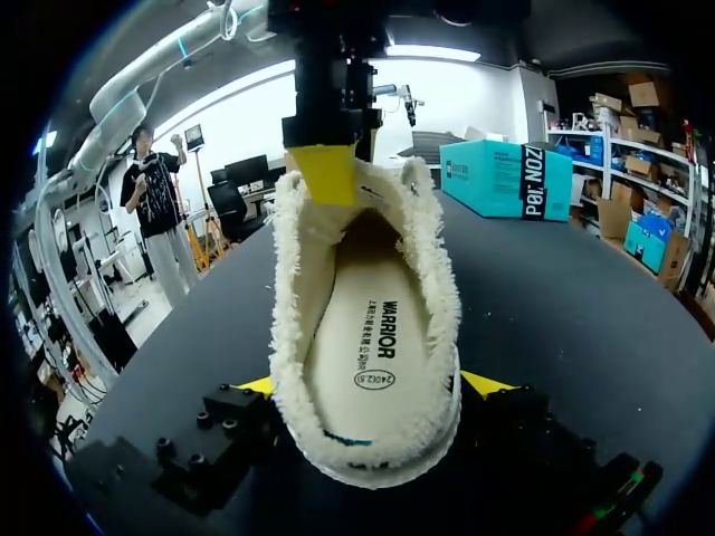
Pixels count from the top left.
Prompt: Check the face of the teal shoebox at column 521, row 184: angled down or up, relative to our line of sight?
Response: down

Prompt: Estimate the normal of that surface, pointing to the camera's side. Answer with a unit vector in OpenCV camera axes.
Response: (-0.10, 0.47, -0.88)

